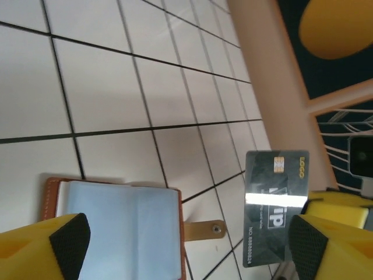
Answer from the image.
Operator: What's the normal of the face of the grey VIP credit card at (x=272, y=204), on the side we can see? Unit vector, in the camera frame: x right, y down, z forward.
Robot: [0.15, 0.05, -0.99]
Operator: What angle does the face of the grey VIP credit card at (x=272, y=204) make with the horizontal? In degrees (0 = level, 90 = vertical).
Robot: 45 deg
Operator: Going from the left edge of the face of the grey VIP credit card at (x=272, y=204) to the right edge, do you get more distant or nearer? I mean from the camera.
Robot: More distant
